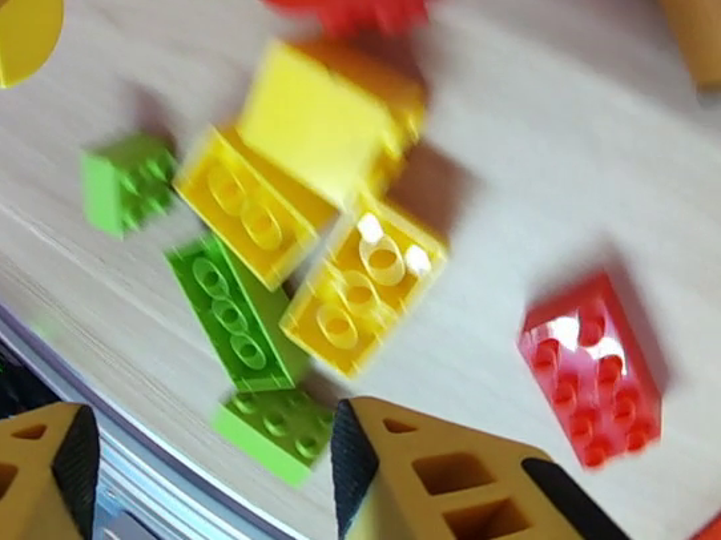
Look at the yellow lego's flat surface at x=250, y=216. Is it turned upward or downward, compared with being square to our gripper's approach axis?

up

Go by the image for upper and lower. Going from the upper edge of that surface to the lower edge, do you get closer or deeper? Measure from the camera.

deeper

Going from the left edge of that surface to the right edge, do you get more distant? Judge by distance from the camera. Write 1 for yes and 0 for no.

0

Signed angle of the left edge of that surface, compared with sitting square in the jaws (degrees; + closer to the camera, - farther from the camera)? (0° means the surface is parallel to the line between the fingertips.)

-36

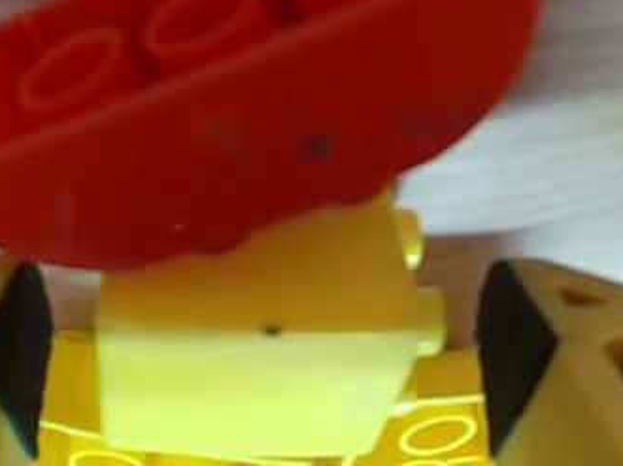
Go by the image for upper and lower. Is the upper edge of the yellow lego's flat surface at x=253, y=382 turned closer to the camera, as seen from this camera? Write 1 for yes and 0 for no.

1

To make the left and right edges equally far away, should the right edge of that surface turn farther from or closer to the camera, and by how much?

turn it closer to the camera by 4 deg

